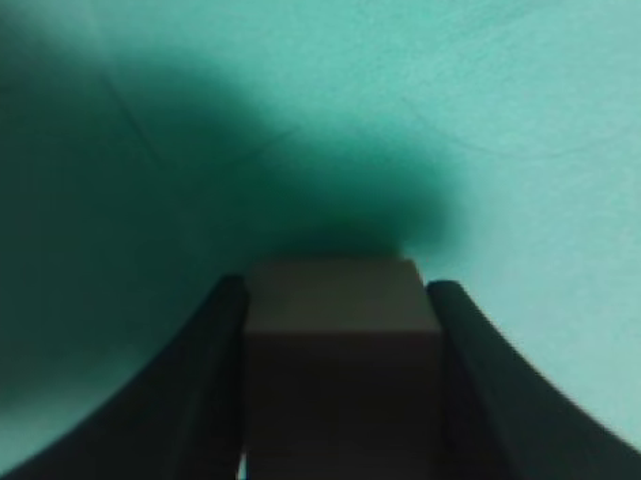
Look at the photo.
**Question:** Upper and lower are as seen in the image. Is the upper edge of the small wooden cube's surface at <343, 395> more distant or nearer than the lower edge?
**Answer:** nearer

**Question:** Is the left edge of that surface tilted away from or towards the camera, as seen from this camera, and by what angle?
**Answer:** 3 deg towards

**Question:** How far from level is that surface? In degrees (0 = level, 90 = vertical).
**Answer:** 2 deg

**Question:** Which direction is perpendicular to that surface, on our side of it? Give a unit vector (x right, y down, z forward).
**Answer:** x=0.02, y=0.26, z=-0.96

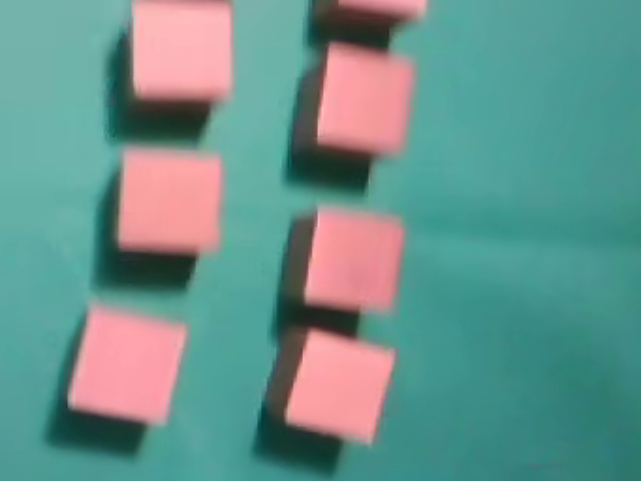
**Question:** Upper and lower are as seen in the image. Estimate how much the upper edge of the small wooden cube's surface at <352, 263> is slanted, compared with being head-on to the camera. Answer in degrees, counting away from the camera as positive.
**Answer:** 3

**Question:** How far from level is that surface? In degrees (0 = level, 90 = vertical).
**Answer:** 3 deg

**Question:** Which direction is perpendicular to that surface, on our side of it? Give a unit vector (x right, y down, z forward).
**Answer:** x=0.25, y=-0.07, z=-0.97

